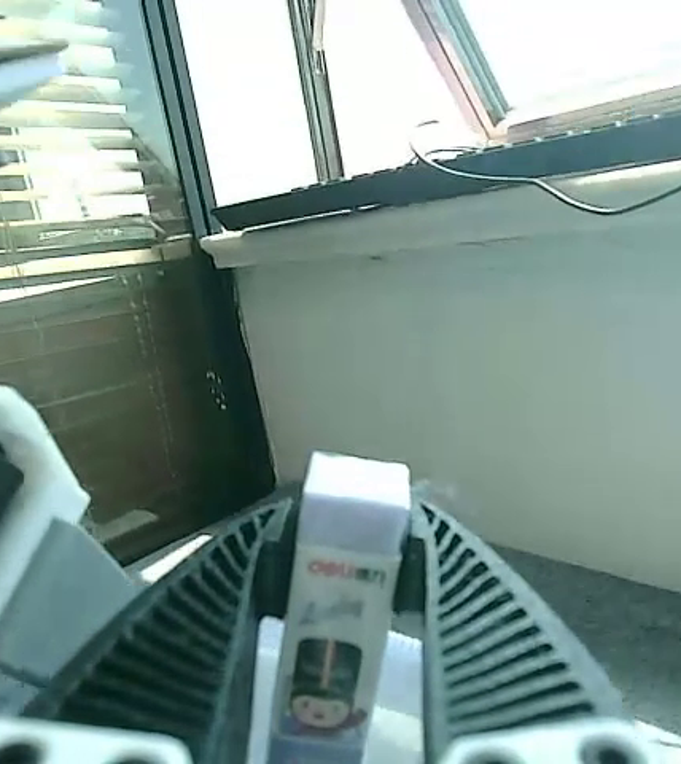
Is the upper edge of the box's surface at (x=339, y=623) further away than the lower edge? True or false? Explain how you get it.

Normal (right, down, forward): [-0.05, 0.34, -0.94]
Result: false

